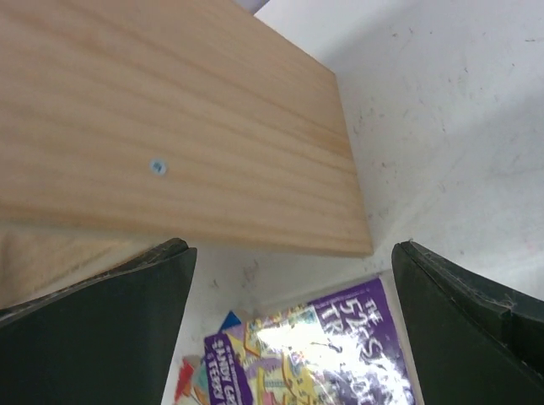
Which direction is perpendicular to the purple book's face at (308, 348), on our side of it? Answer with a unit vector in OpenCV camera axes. [-0.56, -0.28, -0.78]
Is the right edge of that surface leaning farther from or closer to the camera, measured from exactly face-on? Closer
